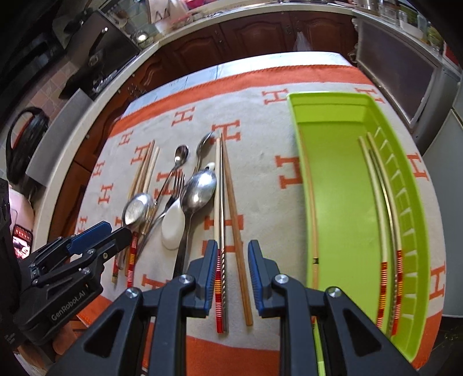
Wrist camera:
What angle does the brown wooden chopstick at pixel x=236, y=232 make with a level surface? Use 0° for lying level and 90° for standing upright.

0 degrees

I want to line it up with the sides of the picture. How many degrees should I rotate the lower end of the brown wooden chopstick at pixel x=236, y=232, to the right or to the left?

turn it to the left by 8 degrees

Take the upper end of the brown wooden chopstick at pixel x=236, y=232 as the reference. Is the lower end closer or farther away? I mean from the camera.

closer

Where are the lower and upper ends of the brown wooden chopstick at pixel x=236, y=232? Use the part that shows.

x=250, y=325 and x=222, y=137

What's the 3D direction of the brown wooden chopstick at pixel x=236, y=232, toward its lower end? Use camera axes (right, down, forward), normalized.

[0.13, 0.85, -0.50]

